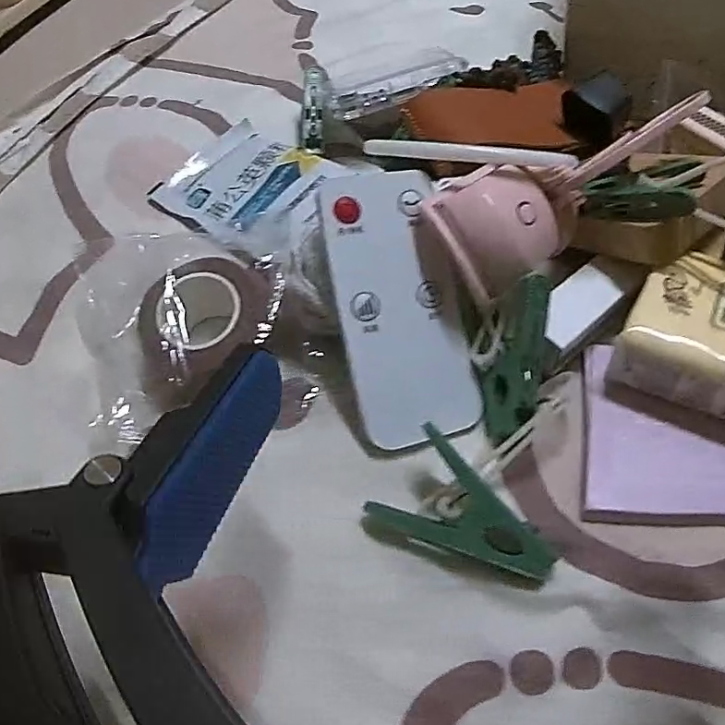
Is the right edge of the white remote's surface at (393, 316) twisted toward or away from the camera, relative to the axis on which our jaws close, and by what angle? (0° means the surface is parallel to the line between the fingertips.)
Away from the camera by 28 degrees

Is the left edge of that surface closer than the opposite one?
Yep

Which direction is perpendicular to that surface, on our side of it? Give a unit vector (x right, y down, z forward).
[0.25, -0.02, -0.97]

